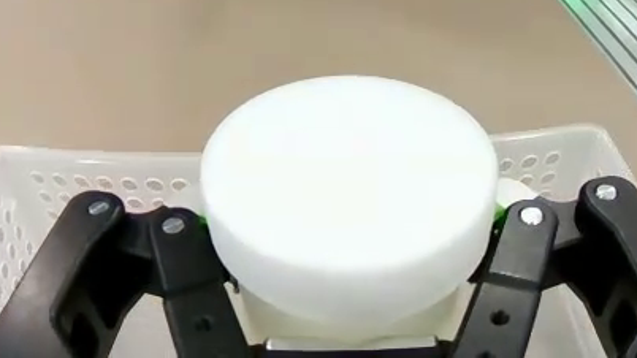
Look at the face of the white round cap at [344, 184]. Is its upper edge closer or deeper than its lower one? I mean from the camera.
deeper
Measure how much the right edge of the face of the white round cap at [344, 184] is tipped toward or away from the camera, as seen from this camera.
toward the camera by 3°
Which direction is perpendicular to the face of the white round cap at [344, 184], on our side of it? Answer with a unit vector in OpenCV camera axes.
x=-0.07, y=-0.67, z=-0.74
